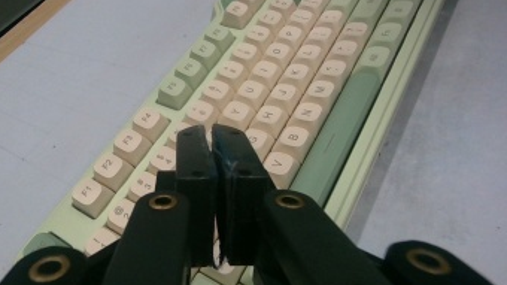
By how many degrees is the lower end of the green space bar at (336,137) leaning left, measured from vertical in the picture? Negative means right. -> 26
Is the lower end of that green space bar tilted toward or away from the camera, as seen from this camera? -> Toward the camera.
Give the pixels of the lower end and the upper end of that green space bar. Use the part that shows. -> (307,198) and (369,70)
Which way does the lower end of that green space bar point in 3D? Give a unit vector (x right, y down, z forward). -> (-0.44, 0.73, -0.52)
